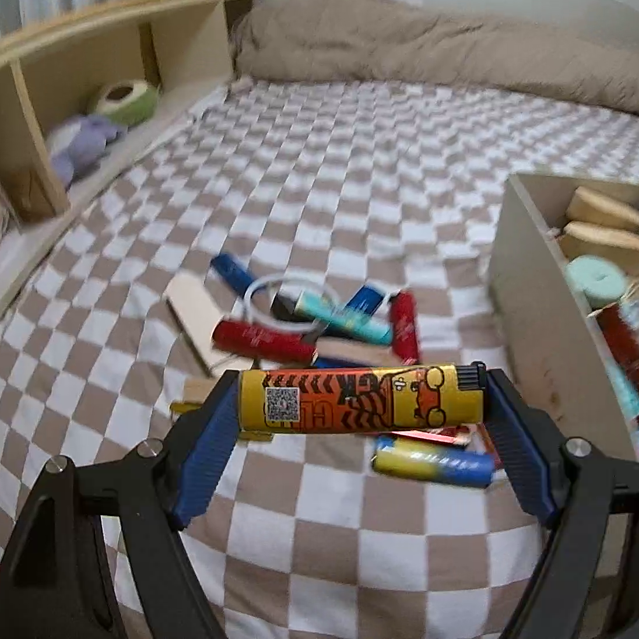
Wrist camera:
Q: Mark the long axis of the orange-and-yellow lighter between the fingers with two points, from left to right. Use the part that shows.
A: (238, 400) and (487, 393)
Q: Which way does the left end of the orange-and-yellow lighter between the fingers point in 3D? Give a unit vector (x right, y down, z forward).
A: [-1.00, 0.01, 0.09]
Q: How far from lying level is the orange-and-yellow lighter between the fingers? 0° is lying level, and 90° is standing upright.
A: 2 degrees.
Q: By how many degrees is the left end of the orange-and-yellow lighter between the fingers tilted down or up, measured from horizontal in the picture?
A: 1 degree down.
